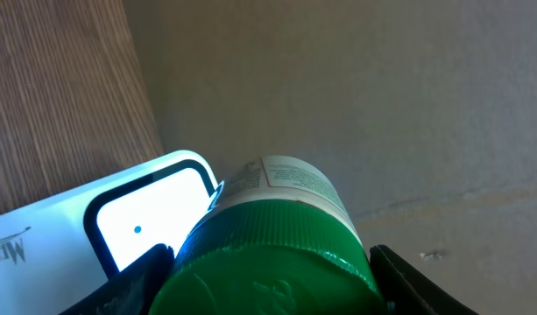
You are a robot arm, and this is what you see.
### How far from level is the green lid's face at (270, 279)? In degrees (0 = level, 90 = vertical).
72°.

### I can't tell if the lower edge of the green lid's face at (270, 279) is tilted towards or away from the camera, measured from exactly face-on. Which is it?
Away.

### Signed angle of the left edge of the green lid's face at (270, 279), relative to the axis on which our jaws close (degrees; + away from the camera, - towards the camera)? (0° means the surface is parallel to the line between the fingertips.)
-1

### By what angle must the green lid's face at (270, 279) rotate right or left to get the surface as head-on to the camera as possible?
Turn it 1° right.

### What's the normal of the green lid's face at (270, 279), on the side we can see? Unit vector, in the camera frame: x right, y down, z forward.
(-0.02, 0.16, -0.99)

